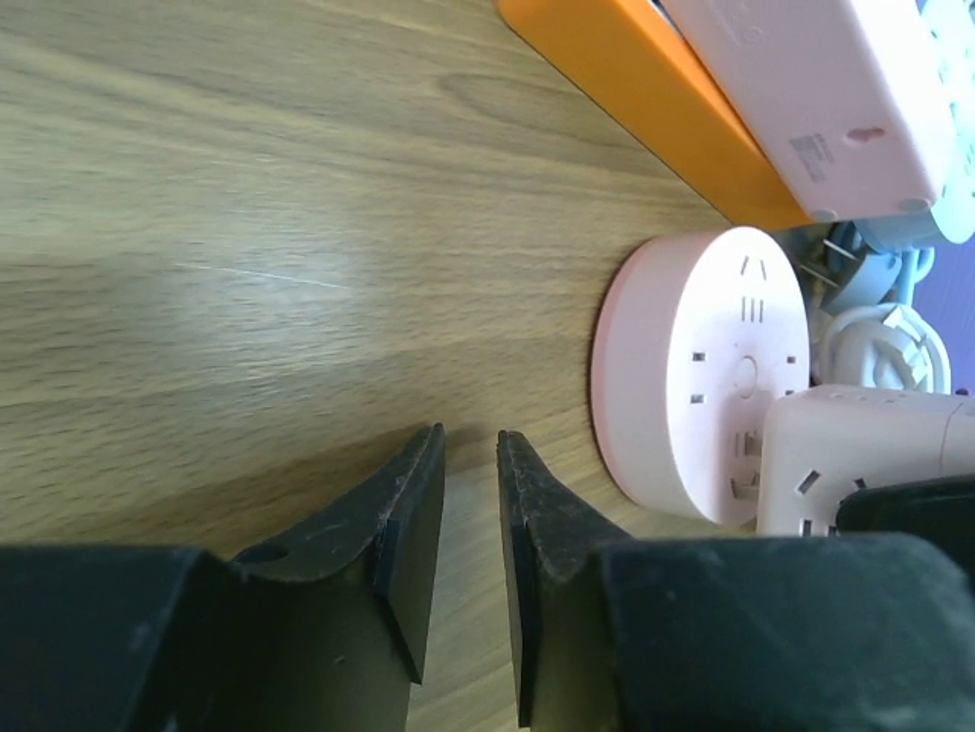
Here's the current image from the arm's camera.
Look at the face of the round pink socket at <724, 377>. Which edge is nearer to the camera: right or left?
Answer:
Left.
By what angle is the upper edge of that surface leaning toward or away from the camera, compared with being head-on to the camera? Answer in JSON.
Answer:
{"direction": "toward", "degrees": 4}
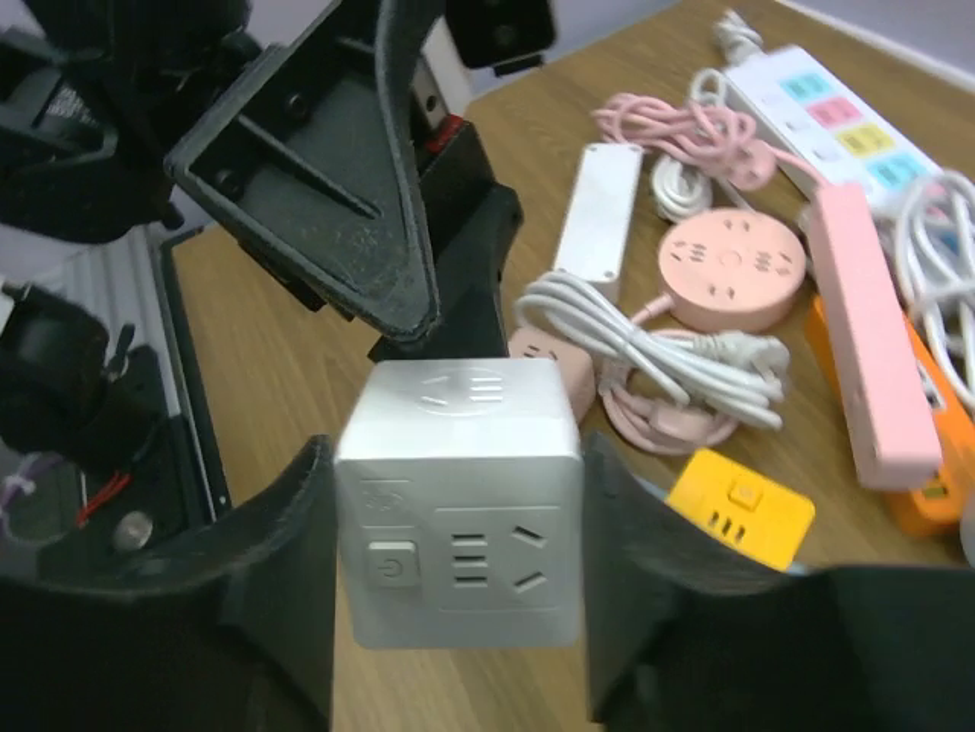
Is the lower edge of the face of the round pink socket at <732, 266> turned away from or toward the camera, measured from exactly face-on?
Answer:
Toward.
